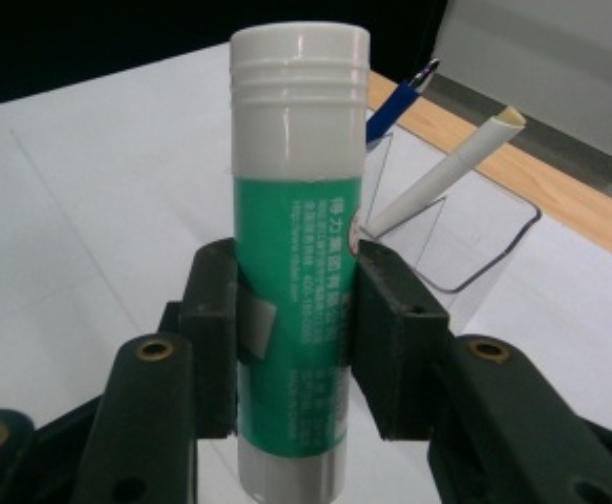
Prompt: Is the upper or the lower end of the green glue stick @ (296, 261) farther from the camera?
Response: Lower.

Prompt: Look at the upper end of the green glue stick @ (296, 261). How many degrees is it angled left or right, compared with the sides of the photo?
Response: Right by 1 deg.

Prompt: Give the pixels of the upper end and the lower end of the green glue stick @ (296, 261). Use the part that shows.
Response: (300, 23) and (292, 503)

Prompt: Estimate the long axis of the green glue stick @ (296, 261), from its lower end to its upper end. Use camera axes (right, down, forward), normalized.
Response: (0.02, -0.98, -0.20)

